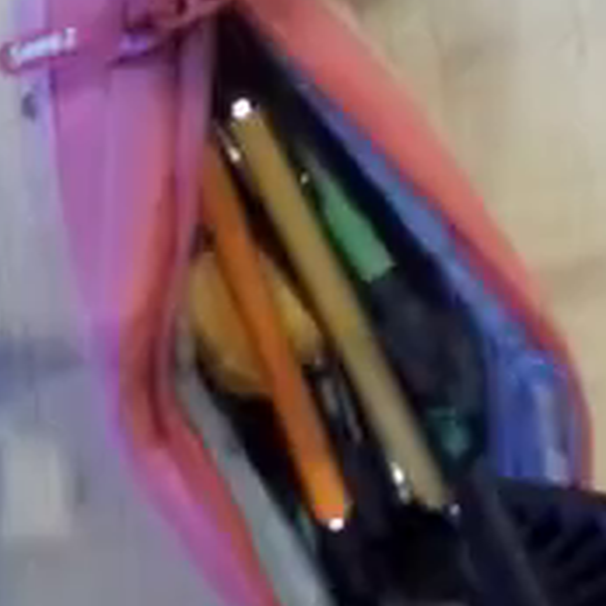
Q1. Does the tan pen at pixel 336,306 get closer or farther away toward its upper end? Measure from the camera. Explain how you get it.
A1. Ends: upper 234,100; lower 438,511
Axis, lower to upper (right, down, forward): (-0.44, -0.88, -0.15)
Result: Closer

